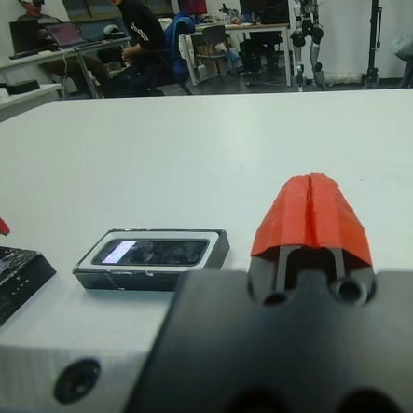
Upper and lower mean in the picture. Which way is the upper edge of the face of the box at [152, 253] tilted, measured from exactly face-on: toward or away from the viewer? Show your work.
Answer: Normal (right, down, forward): x=-0.25, y=-0.79, z=-0.56
Result: away
